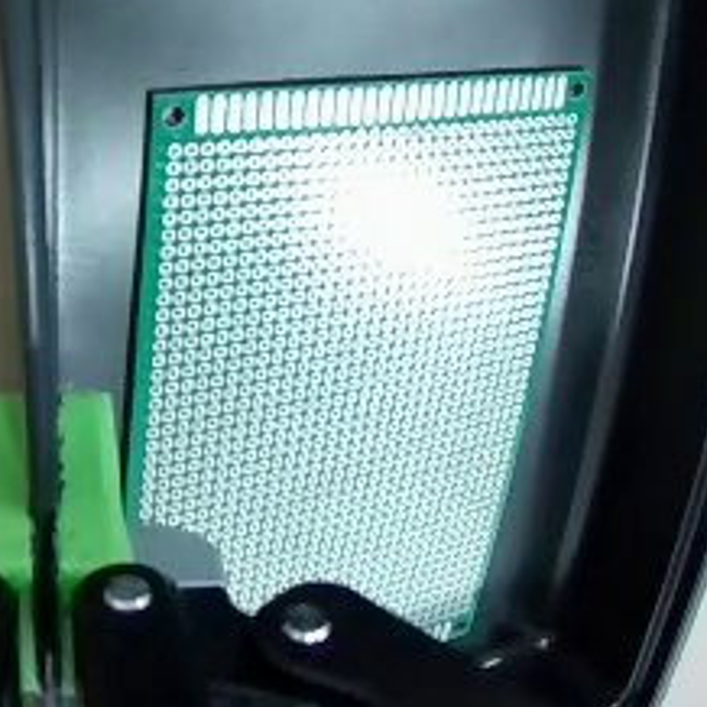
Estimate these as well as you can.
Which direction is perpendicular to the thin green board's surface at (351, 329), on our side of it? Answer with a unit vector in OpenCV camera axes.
[0.47, 0.47, -0.75]
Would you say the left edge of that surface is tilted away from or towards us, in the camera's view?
towards
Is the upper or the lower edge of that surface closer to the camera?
upper
